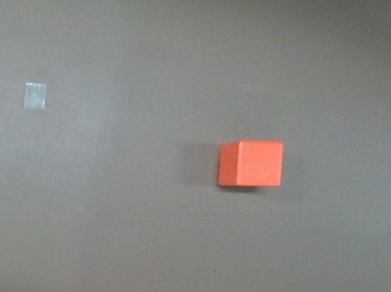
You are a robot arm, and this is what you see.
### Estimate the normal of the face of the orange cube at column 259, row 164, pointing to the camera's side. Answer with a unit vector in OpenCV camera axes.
x=0.31, y=-0.06, z=-0.95

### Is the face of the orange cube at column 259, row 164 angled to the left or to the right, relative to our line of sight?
right

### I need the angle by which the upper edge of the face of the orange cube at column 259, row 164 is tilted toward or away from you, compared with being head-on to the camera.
1° away

